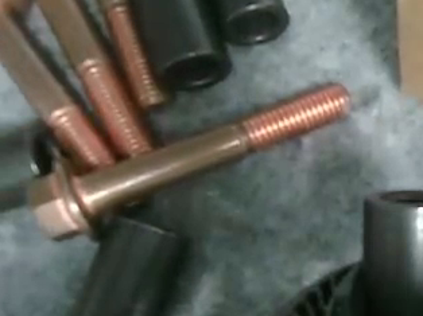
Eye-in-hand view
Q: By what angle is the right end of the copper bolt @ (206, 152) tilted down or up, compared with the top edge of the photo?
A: up by 21°
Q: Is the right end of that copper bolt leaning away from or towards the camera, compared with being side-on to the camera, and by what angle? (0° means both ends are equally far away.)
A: towards by 2°
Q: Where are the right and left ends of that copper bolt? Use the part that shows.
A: (349, 96) and (36, 218)
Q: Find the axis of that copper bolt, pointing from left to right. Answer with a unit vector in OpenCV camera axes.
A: x=0.92, y=-0.39, z=-0.02
